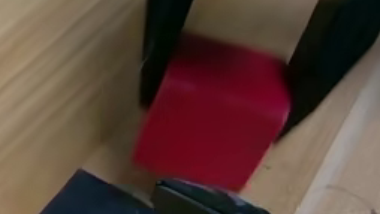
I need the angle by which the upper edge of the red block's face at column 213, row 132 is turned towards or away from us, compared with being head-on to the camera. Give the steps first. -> Normal (right, down, forward): [-0.12, 0.56, -0.82]
Result: towards by 36°
